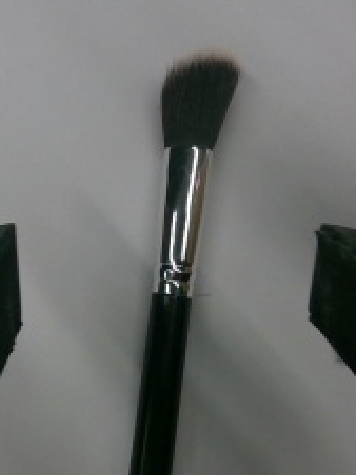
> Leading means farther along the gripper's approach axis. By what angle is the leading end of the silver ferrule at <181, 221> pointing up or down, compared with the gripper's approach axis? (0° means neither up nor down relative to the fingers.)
up by 64°
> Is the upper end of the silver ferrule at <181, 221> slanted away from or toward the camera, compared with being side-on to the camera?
away
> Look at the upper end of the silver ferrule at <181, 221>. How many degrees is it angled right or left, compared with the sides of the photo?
right by 6°
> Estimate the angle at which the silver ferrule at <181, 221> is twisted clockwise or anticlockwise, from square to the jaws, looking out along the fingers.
clockwise by 7°
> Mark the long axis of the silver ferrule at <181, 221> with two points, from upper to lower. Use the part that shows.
<188, 146> and <173, 295>
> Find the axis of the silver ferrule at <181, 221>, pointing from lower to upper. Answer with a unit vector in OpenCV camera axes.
[0.10, -0.99, 0.13]
